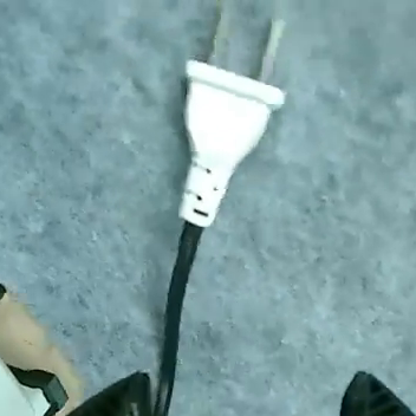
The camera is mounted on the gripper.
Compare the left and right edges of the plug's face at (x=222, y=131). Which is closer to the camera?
the right edge

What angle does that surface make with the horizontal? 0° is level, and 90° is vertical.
7 degrees

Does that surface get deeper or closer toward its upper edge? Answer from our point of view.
closer

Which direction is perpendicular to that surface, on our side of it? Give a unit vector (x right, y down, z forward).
x=-0.18, y=0.31, z=-0.93

